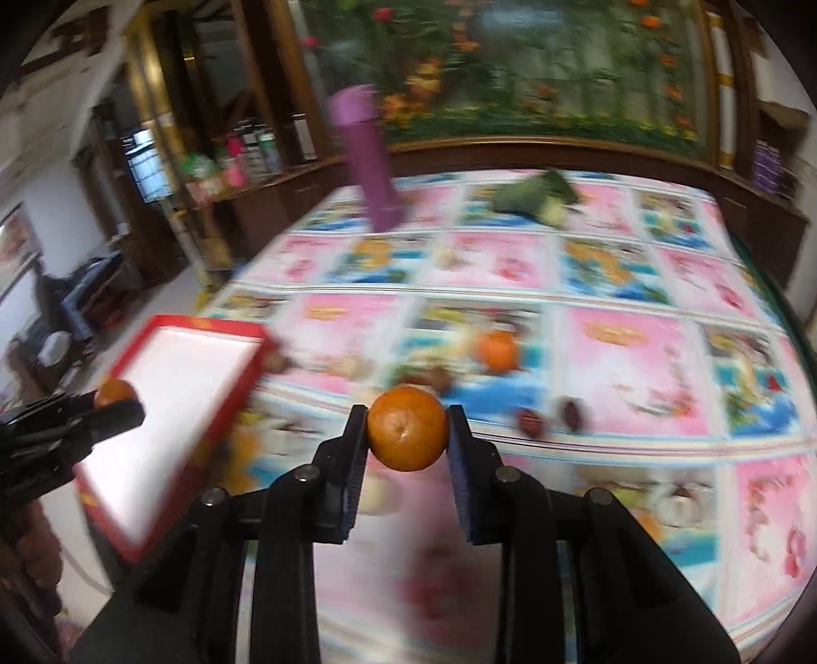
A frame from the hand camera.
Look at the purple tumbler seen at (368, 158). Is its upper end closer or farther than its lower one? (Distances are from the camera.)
Closer
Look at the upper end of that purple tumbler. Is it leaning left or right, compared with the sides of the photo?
Left
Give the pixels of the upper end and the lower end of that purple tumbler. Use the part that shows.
(347, 87) and (390, 230)
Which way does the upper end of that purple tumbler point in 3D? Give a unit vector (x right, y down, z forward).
[-0.22, -0.70, -0.68]
